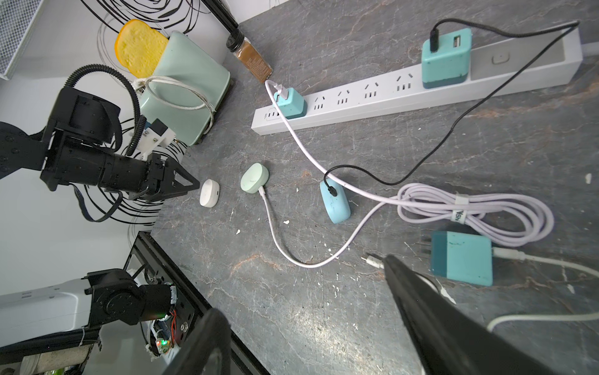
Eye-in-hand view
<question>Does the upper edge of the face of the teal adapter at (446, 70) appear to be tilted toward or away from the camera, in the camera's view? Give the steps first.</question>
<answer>Normal (right, down, forward): (-0.27, 0.91, -0.31)
Result: toward the camera</answer>
